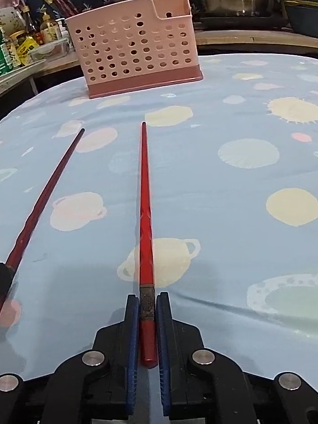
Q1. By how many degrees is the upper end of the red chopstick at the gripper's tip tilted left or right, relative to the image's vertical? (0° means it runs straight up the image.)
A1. 1 degree left

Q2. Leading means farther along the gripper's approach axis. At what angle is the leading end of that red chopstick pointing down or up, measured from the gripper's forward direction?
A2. 29 degrees up

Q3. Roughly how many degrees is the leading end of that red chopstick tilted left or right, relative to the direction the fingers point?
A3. 2 degrees left

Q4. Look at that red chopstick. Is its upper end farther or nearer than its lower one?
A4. Farther

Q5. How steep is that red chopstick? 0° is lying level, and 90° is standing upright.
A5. 2 degrees

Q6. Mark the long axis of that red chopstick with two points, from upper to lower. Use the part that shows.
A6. (143, 122) and (148, 368)

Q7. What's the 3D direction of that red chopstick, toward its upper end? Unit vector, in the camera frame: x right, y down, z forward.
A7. [-0.05, -0.63, 0.77]

